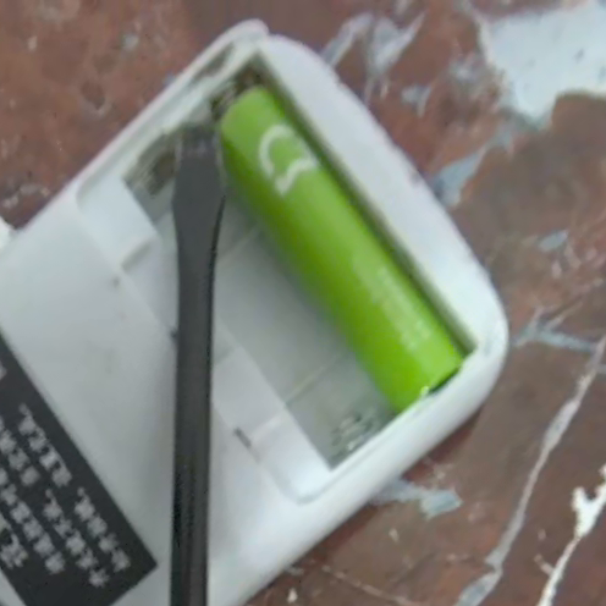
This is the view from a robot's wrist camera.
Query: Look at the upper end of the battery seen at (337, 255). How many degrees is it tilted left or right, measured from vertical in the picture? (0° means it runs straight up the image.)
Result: 36° left
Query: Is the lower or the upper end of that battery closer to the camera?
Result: lower
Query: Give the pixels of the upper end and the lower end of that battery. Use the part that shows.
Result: (227, 106) and (437, 390)
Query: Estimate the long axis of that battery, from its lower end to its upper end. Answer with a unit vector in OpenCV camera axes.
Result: x=-0.62, y=-0.71, z=0.33
